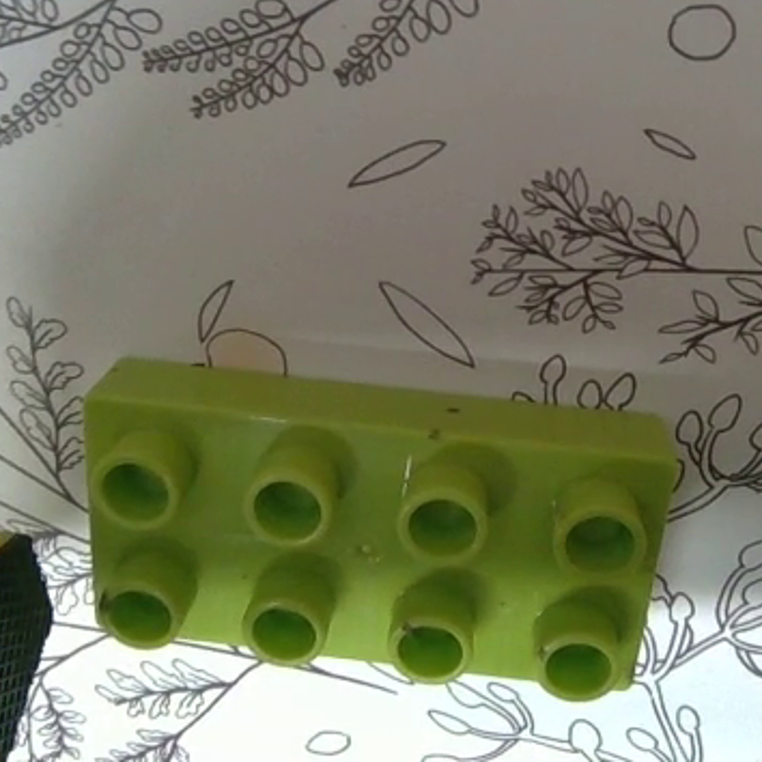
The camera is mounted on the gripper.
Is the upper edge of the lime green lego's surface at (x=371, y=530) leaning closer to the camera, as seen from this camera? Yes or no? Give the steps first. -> Normal (right, down, forward): [-0.10, 0.43, -0.90]
Result: yes
